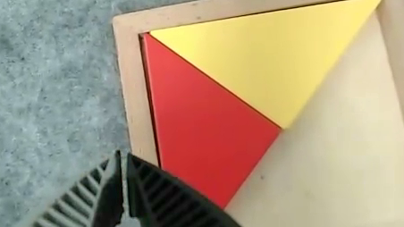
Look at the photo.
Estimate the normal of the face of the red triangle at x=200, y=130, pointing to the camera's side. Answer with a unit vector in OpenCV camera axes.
x=0.03, y=-0.14, z=-0.99

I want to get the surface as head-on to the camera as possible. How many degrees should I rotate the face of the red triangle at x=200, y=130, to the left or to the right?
Turn it 2 degrees left

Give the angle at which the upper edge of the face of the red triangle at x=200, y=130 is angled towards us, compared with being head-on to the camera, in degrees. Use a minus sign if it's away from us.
-6

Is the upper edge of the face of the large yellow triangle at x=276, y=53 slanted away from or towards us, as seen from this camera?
Away

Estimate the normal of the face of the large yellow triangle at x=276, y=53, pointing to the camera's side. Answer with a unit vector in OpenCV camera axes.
x=0.04, y=-0.15, z=-0.99

